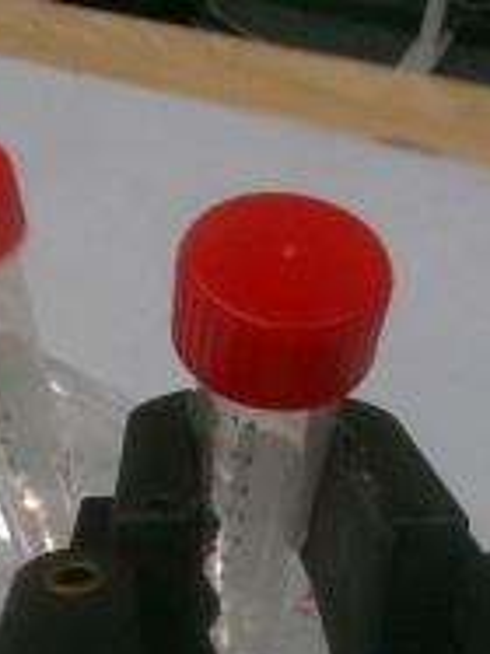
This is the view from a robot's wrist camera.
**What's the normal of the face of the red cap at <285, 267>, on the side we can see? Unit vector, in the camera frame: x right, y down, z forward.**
x=0.04, y=-0.67, z=-0.75

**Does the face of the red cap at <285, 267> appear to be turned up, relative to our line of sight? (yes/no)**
yes

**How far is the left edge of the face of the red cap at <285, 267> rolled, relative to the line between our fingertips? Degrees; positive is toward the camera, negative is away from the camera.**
-2

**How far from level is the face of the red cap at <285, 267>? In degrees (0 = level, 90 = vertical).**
3 deg

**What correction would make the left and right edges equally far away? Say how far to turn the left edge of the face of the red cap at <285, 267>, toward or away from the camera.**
turn it away from the camera by 6 deg

